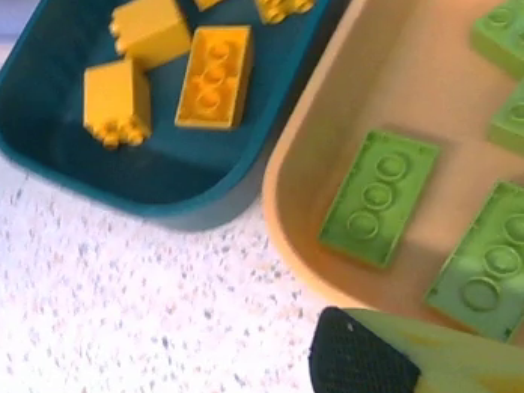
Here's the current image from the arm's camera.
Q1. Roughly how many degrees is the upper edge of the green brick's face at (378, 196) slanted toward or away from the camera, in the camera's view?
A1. 21° away from the camera

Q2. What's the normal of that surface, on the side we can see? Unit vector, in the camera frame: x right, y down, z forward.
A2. (-0.16, -0.35, -0.92)

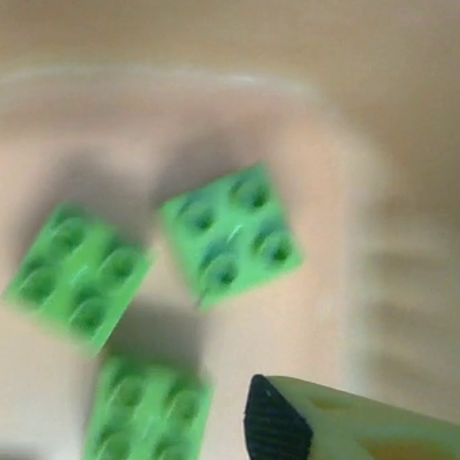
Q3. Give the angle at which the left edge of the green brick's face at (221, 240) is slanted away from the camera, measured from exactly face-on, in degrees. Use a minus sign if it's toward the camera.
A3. -10

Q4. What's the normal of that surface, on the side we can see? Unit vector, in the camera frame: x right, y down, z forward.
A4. (0.19, 0.00, -0.98)

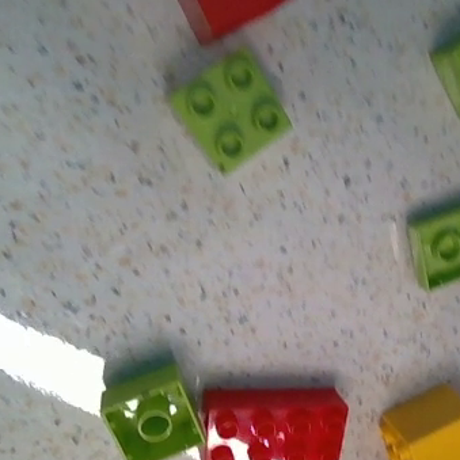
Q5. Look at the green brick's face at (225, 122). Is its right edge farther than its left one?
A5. yes

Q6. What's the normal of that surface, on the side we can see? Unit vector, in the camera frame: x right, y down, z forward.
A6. (0.18, 0.19, -0.96)

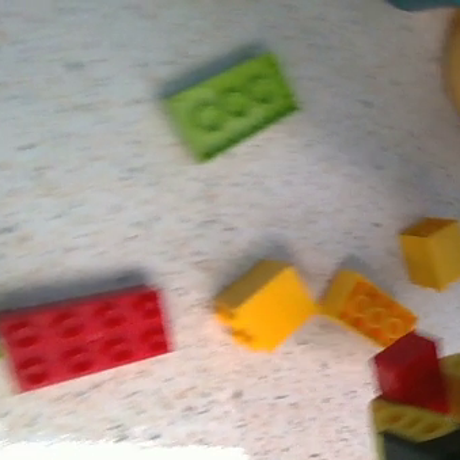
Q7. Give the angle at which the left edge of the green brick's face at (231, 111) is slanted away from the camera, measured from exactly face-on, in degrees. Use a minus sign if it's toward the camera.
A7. -22

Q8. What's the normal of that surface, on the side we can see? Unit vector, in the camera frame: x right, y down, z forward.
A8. (0.37, 0.03, -0.93)

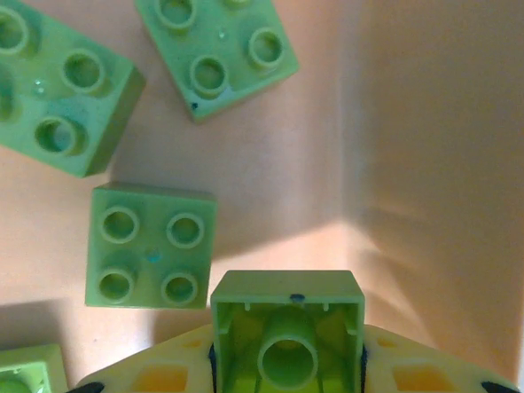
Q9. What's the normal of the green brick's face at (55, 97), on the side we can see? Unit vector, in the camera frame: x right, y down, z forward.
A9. (0.19, 0.11, -0.98)

